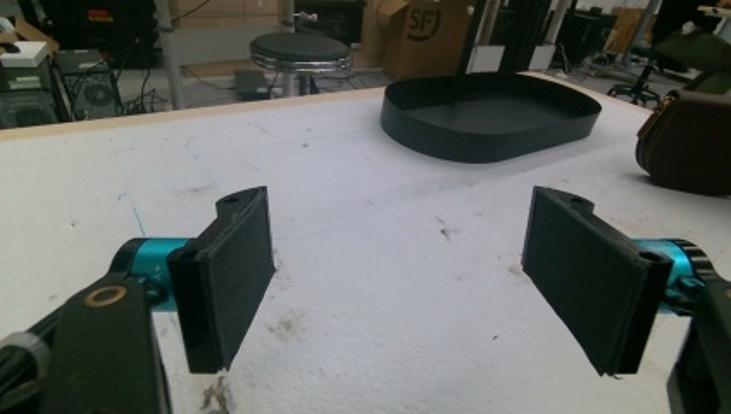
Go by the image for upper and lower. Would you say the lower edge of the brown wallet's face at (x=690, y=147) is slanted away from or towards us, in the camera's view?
away
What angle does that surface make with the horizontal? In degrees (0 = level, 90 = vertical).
90 degrees
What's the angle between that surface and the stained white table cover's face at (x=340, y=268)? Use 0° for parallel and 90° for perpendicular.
90 degrees
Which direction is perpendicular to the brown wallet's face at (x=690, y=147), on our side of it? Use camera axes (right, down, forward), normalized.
[-0.27, 0.53, -0.81]
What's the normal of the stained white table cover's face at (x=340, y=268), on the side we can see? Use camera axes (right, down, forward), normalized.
[0.11, -0.81, -0.57]
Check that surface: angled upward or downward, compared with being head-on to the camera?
up
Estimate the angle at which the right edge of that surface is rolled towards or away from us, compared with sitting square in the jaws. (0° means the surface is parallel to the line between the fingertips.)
6 degrees away
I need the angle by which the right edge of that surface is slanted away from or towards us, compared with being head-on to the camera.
6 degrees away
